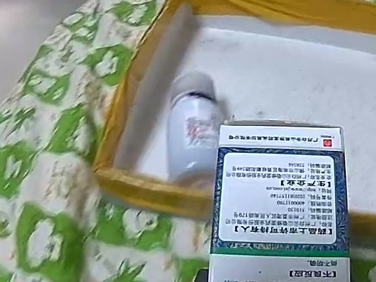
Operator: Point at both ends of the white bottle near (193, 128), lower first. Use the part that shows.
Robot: (190, 185) and (198, 71)
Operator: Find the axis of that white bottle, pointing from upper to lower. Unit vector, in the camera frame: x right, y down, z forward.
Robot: (-0.05, 0.72, -0.69)
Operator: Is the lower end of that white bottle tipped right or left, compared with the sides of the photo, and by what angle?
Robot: Left by 4°
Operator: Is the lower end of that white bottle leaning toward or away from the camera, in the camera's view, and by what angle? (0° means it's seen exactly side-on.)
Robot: Toward by 47°
